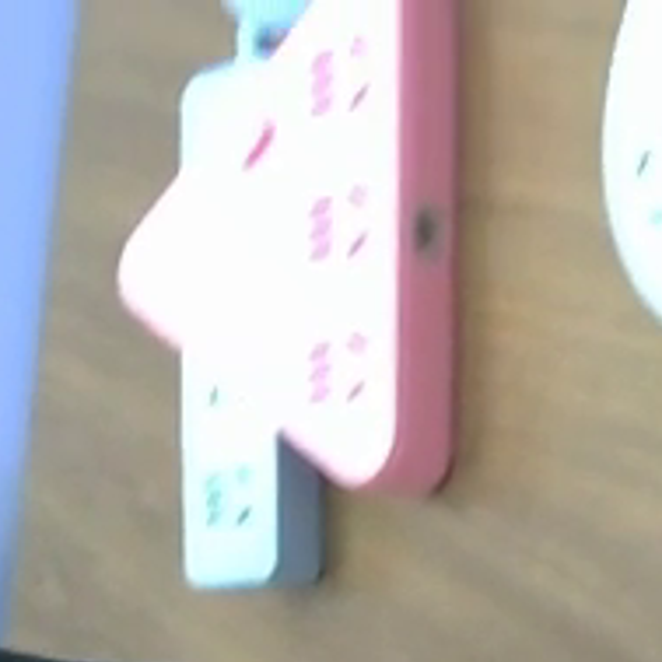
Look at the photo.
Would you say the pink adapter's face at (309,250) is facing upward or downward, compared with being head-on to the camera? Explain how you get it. Normal (right, down, forward): (-0.64, -0.21, -0.74)
Result: Upward.
